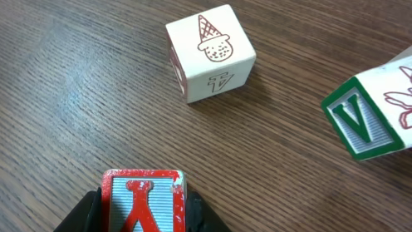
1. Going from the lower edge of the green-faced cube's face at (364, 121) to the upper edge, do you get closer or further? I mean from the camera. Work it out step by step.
Normal (right, down, forward): x=-0.93, y=0.33, z=-0.18
Result: Closer
